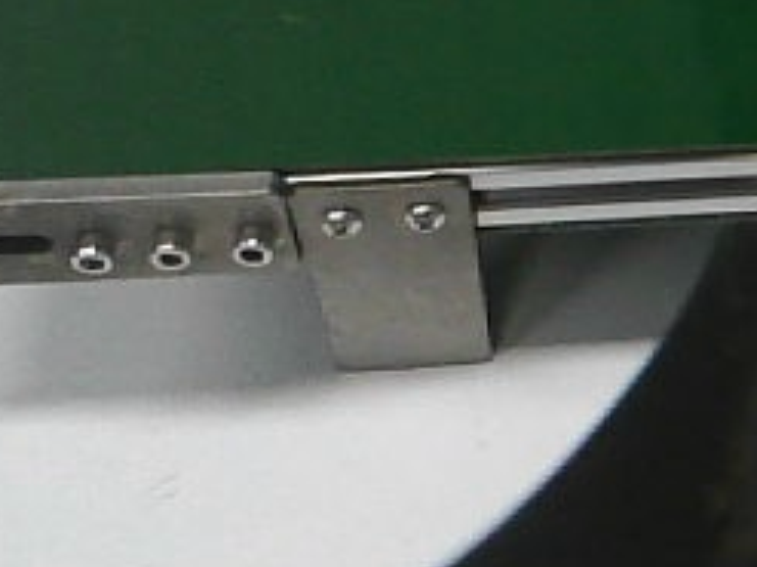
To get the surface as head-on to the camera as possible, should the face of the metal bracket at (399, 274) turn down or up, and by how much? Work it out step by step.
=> Normal (right, down, forward): [-0.05, 0.85, -0.52]
Result: Turn it 58° up.
